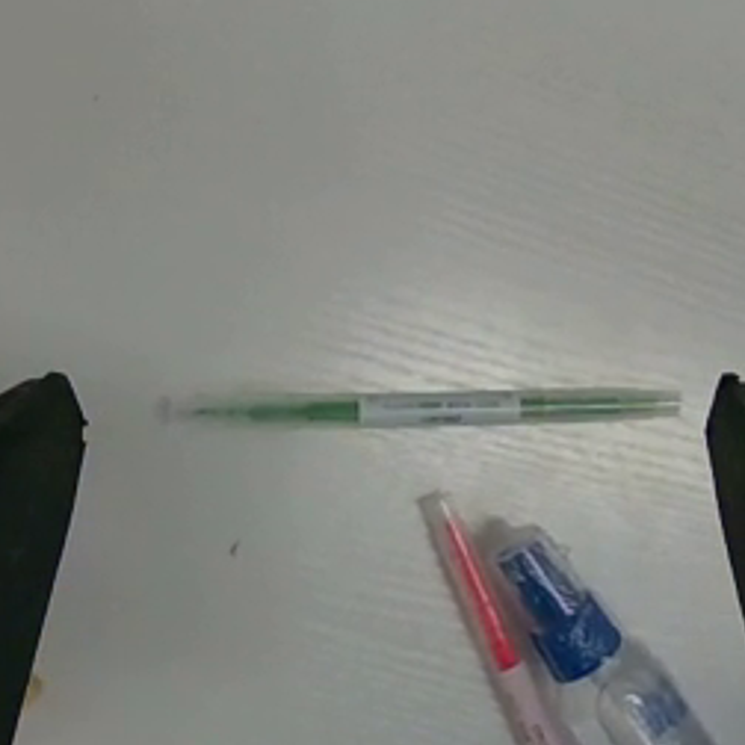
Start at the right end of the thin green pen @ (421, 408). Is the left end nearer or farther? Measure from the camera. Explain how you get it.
Ends: left (161, 413); right (678, 403)
Axis, right to left (right, down, forward): x=-0.99, y=0.01, z=-0.16
Result: Nearer

